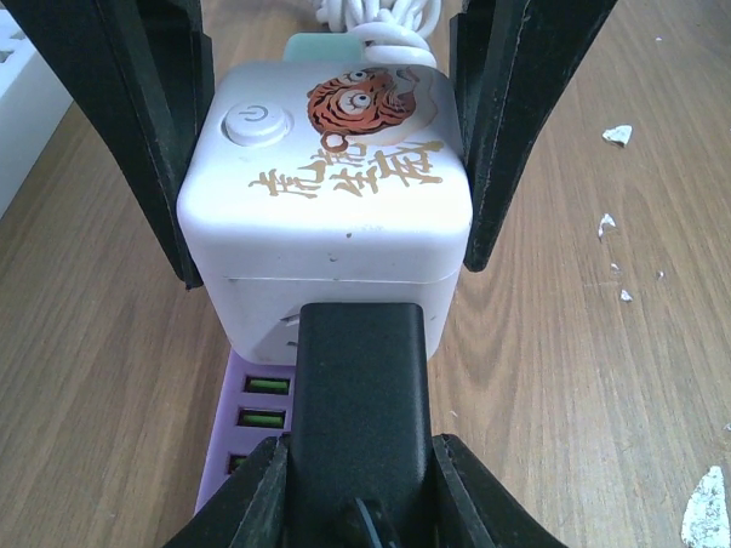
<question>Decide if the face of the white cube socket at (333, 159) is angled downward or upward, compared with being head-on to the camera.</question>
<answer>Up</answer>
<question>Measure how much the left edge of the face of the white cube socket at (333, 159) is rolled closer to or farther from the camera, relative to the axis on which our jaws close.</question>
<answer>1 deg closer</answer>
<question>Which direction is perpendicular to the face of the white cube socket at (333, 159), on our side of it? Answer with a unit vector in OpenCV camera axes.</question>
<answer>[0.01, -0.56, -0.83]</answer>
